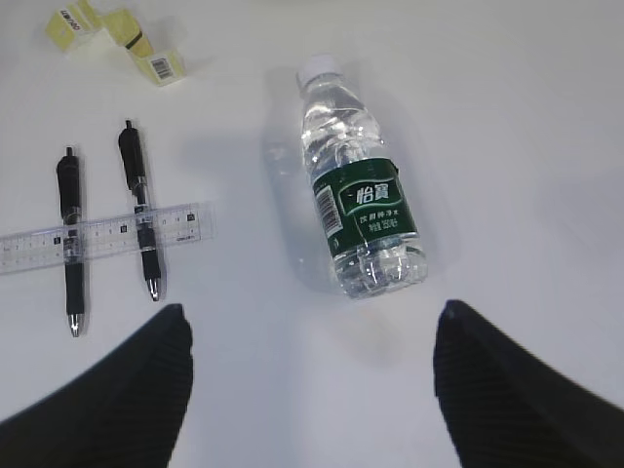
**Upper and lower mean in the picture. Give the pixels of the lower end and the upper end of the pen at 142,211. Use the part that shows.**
157,300 and 126,120

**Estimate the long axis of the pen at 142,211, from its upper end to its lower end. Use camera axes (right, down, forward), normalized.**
(0.26, 0.94, -0.24)

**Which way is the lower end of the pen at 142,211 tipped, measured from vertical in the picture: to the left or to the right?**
to the right

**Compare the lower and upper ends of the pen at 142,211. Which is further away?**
the upper end

